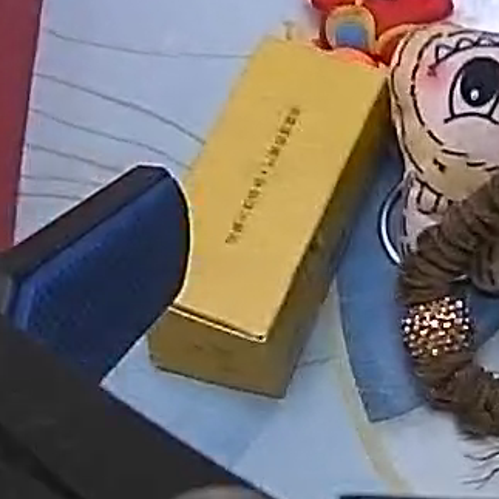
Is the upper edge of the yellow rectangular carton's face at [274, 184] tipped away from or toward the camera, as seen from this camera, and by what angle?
Away by 31°.

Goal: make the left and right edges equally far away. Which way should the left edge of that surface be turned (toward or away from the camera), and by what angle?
Turn it toward the camera by 4°.

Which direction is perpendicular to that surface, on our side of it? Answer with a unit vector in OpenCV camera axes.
[-0.08, -0.46, -0.88]

